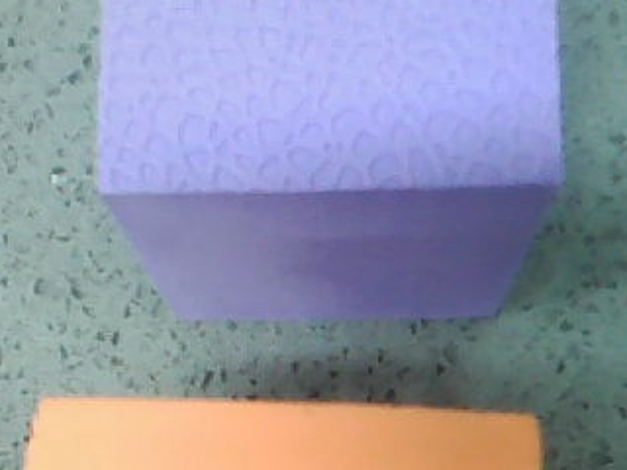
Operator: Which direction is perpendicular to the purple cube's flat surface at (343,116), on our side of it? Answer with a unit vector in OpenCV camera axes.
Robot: x=-0.06, y=-0.36, z=-0.93
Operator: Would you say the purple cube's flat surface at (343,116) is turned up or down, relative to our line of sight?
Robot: up
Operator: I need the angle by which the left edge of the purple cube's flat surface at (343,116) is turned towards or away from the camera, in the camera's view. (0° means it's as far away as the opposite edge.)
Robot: 2 degrees away from the camera
